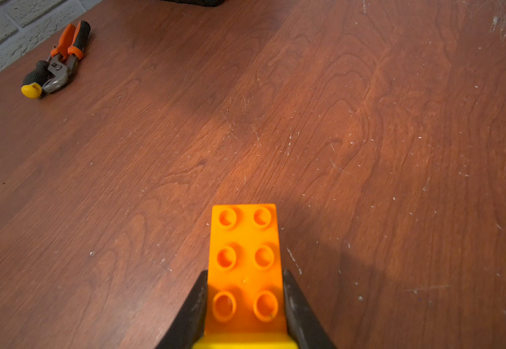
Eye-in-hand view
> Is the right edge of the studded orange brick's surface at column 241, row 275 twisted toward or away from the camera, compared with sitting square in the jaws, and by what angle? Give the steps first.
Normal (right, down, forward): (0.00, -0.51, -0.86)
Line between the fingertips: (1.00, 0.01, 0.02)
Result: 1 degree toward the camera
